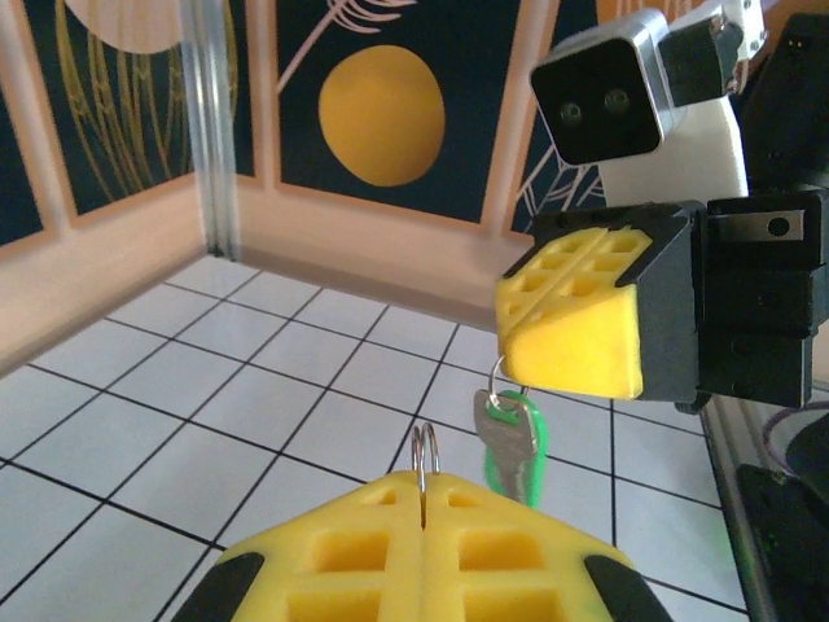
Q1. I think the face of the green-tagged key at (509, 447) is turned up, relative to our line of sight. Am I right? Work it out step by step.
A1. Normal (right, down, forward): [-0.69, 0.34, -0.64]
Result: no

